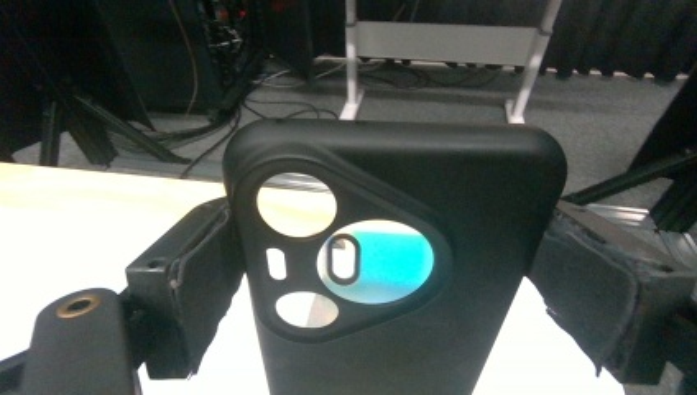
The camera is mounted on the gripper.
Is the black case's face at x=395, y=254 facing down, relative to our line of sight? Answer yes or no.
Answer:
Yes.
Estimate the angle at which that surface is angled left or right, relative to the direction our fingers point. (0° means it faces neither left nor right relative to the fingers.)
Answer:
1° left.
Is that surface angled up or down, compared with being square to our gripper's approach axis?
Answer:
Down.
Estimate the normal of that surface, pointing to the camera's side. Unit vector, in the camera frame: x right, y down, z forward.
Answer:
(-0.01, 0.45, -0.89)
